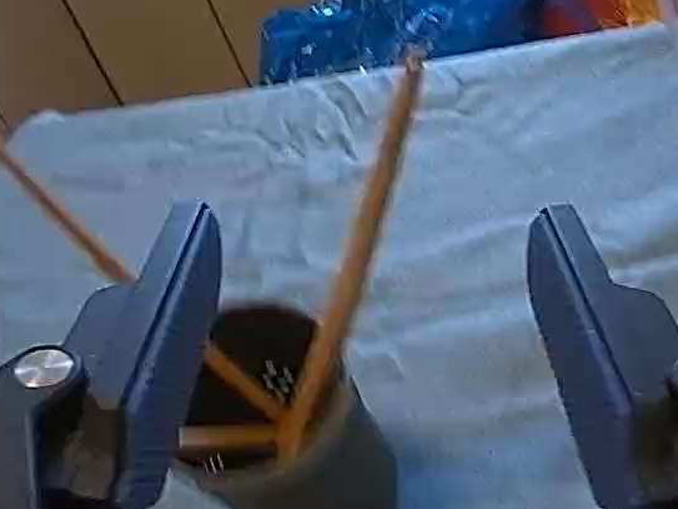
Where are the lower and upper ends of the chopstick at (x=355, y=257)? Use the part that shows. (x=286, y=460) and (x=422, y=52)
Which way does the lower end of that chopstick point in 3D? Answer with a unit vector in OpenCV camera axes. [-0.26, 0.82, 0.50]
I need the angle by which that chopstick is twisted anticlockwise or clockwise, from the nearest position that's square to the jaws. clockwise by 16°
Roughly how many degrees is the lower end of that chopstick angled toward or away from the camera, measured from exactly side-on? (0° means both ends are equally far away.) away from the camera by 33°
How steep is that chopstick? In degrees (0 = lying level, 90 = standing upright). 53°
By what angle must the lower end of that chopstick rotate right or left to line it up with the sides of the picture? turn it right by 18°
